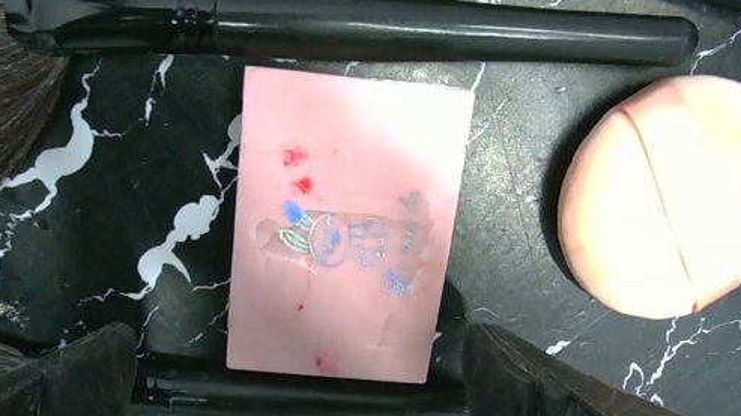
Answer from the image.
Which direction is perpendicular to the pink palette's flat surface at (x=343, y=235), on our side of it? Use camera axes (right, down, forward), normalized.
[0.11, 0.19, -0.97]
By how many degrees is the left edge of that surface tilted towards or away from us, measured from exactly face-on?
4° towards
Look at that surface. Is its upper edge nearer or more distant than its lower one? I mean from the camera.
nearer
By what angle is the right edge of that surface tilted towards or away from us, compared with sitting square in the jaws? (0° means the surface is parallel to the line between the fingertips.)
1° away
